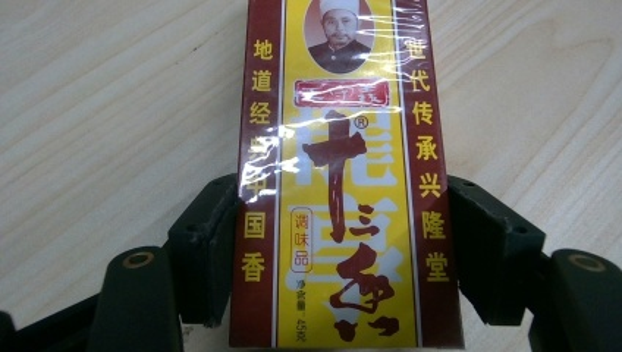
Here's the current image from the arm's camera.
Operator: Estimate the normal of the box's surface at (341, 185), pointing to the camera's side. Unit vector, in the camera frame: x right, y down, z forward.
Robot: [0.01, -0.25, -0.97]
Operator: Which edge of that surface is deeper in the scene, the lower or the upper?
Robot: the upper edge
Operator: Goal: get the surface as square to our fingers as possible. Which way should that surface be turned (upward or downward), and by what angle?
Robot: turn it 32° downward
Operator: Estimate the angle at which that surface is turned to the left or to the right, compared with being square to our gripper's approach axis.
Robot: 1° to the right
